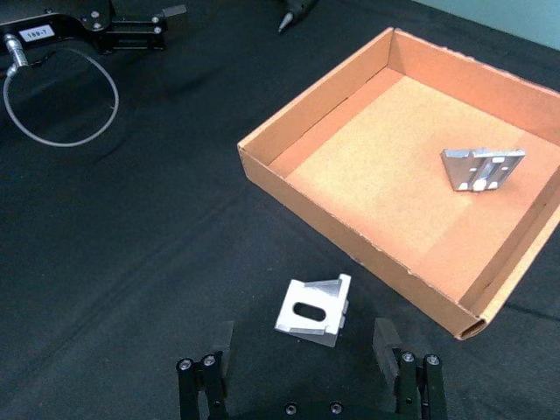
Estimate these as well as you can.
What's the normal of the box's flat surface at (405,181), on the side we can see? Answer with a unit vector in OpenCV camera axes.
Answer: (-0.08, -0.54, -0.84)
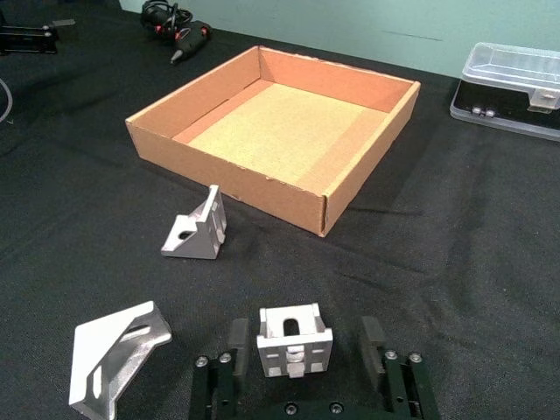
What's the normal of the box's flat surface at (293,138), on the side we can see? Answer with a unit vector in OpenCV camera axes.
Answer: (-0.02, -0.71, -0.71)
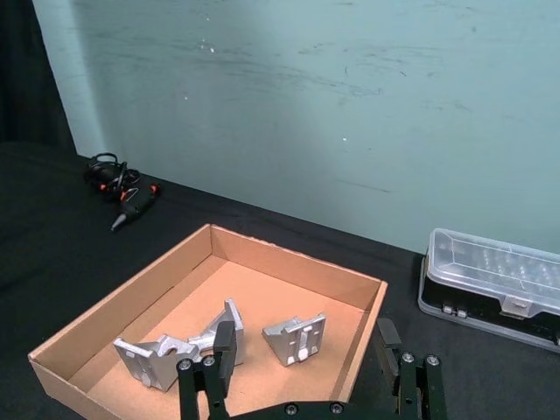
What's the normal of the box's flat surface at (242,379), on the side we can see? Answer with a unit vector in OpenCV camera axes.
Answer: (0.06, -0.87, -0.48)
